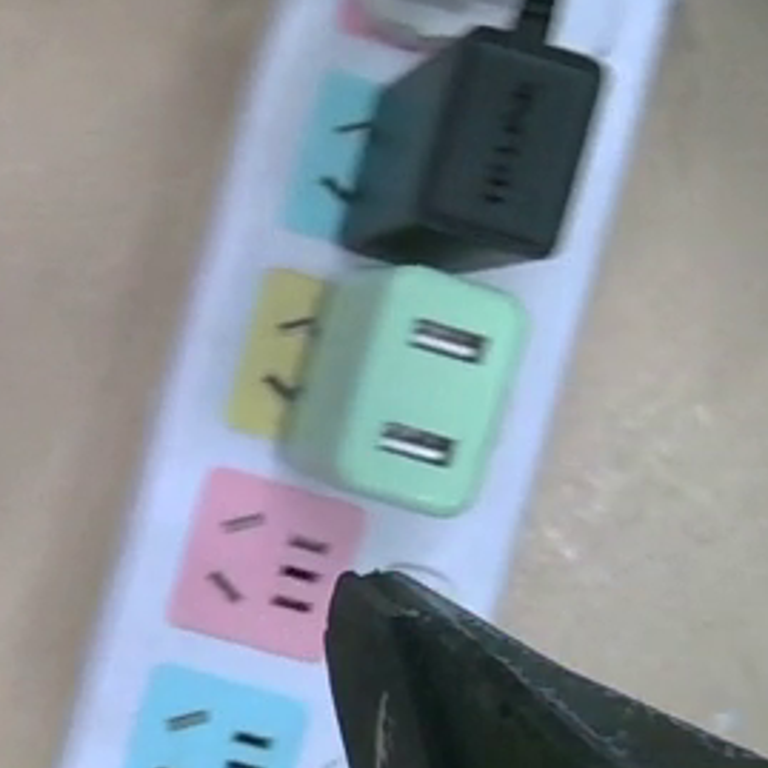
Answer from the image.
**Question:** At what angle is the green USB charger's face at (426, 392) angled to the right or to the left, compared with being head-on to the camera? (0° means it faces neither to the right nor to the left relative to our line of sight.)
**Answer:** Right by 18°

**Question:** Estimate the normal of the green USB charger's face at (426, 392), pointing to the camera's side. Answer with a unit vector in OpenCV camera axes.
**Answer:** [0.27, 0.03, -0.96]

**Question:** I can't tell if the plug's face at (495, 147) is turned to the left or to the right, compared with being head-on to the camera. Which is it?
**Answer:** Right

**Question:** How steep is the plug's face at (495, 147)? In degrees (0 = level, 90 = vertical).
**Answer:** 1°

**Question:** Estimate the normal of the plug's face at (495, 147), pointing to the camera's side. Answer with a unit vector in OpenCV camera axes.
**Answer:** [0.29, 0.02, -0.96]

